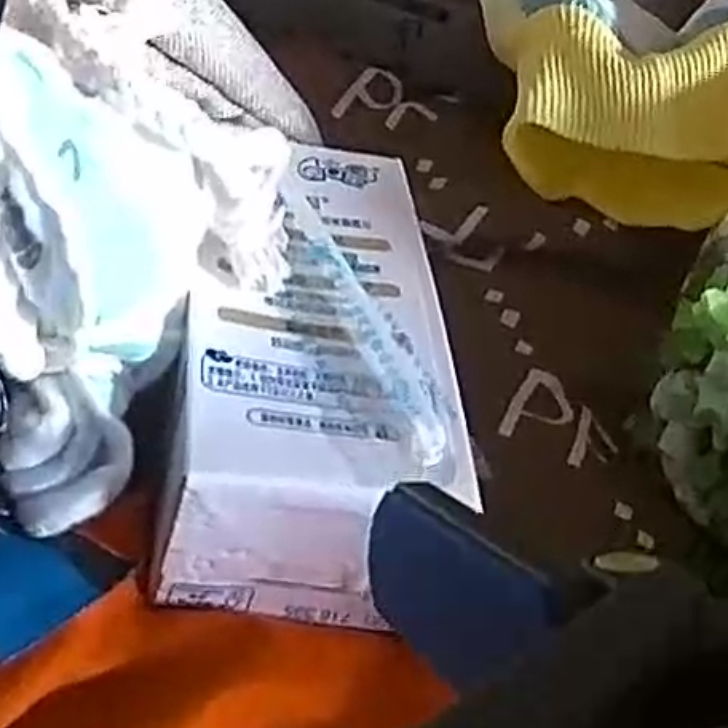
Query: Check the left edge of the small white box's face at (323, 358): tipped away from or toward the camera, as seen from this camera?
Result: Toward the camera.
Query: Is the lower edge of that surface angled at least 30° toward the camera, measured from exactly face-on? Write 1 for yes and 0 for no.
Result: 1
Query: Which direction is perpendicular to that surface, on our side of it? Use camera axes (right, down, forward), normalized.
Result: (0.26, -0.74, -0.62)
